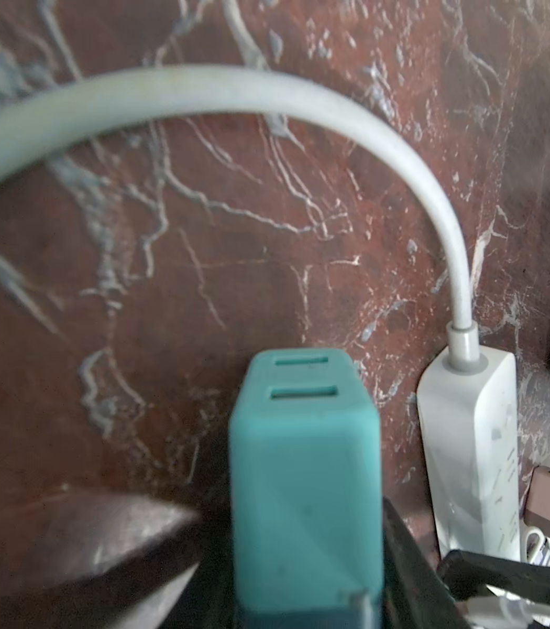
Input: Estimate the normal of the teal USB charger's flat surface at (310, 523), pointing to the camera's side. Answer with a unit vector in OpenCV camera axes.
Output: (0.00, 0.09, -1.00)
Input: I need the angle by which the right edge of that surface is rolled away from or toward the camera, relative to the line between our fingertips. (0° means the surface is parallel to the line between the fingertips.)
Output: 5 deg away
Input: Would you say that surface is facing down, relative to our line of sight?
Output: yes
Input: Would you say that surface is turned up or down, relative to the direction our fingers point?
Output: up
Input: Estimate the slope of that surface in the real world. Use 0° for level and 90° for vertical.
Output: 36 deg
